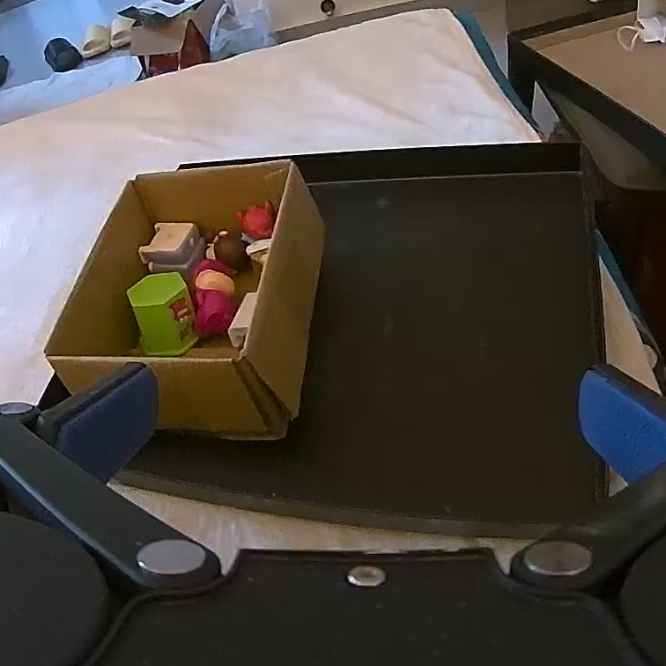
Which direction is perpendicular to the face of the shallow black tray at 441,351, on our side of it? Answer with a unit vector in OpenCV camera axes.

x=-0.21, y=-0.60, z=-0.77

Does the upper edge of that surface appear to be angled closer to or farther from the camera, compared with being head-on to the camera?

farther

